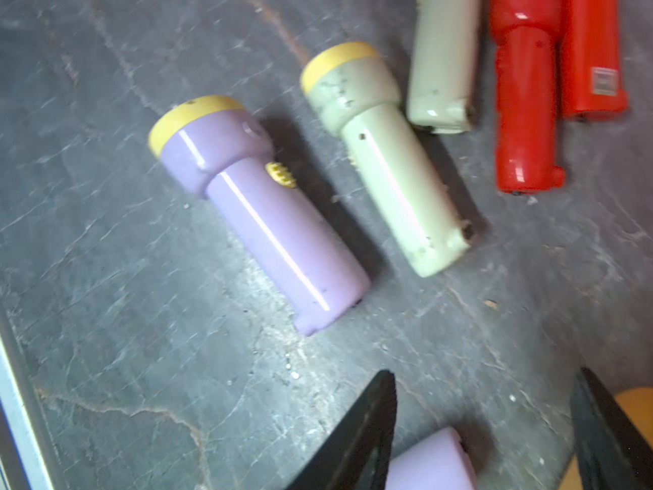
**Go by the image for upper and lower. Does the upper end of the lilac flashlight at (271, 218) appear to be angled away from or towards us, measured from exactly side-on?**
Away.

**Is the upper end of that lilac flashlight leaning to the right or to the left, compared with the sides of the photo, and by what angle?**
Left by 38°.

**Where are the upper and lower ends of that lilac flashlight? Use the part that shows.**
(183, 103) and (344, 312)

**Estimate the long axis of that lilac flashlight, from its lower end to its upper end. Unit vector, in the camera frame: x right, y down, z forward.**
(-0.60, -0.79, 0.11)

